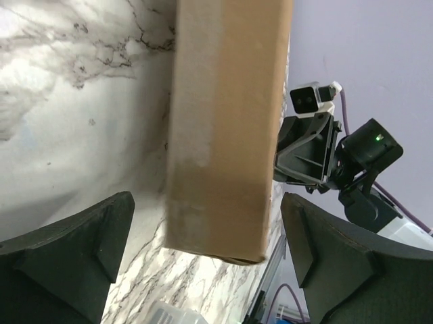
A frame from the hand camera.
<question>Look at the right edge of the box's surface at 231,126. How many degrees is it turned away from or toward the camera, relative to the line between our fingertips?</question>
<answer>1° toward</answer>
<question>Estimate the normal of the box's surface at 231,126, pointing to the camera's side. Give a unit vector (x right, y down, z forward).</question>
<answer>x=-0.02, y=0.13, z=-0.99</answer>
